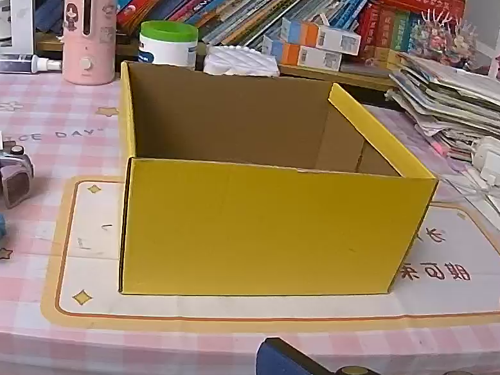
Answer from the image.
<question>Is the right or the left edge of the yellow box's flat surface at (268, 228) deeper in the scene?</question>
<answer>Right</answer>
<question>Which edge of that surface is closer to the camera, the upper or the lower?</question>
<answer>Upper</answer>
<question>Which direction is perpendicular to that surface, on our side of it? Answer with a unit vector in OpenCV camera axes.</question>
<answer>x=0.24, y=0.53, z=-0.82</answer>
